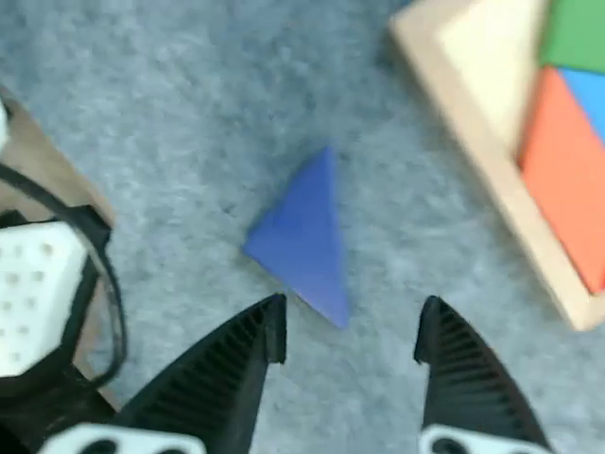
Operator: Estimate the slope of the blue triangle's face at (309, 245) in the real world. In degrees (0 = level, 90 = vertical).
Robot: 1 degree.
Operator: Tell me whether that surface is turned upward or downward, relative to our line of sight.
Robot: Down.
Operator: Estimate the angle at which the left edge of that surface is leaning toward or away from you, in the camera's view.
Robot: Away by 3 degrees.
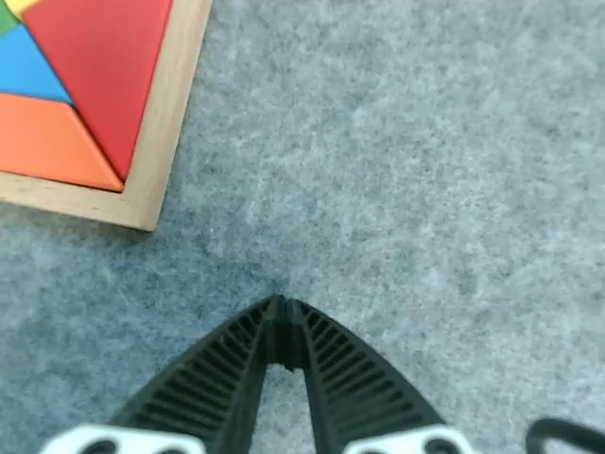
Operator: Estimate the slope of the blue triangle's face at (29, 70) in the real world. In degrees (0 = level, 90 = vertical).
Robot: 1 degree.
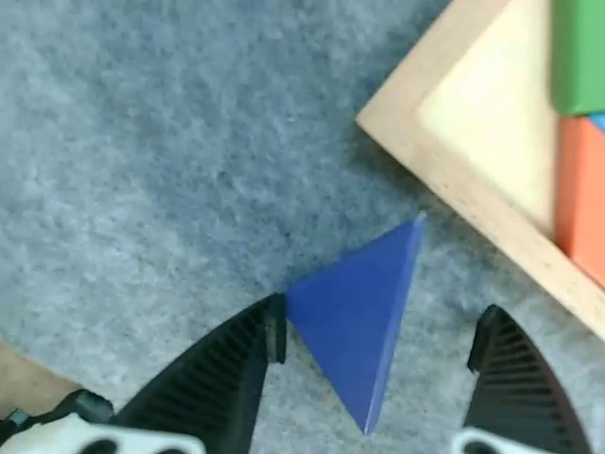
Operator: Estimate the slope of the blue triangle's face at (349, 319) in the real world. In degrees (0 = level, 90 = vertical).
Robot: 33 degrees.
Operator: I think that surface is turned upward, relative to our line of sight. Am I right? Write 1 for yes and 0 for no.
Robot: 0
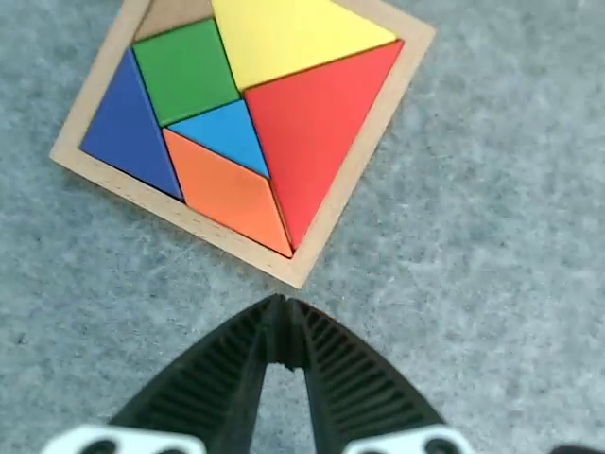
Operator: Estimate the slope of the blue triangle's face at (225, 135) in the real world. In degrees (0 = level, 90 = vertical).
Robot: 2 degrees.
